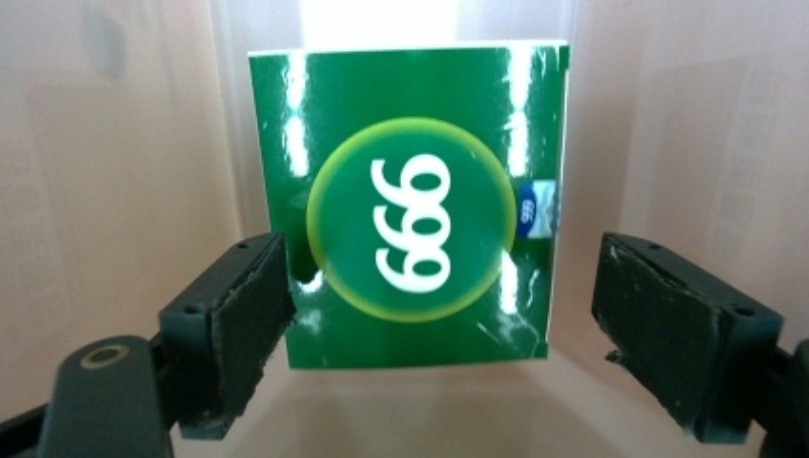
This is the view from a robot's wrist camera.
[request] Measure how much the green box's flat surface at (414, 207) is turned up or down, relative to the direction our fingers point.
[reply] 1 degree up
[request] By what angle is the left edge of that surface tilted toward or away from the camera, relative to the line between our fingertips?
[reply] 1 degree toward
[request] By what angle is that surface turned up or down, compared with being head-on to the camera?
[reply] 14 degrees down
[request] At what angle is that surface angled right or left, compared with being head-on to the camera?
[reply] 3 degrees right
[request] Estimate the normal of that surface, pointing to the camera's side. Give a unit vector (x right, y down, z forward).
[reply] [0.02, 0.29, -0.96]
